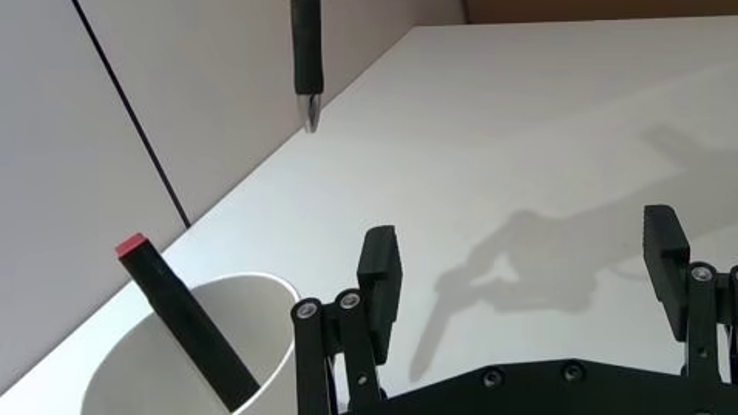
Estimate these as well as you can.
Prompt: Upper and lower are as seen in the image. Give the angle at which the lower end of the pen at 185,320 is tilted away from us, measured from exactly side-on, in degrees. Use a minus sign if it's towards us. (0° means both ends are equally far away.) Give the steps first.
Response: Ends: lower 246,400; upper 126,240
Axis, upper to lower (right, down, forward): [0.59, 0.79, 0.14]
Result: 6

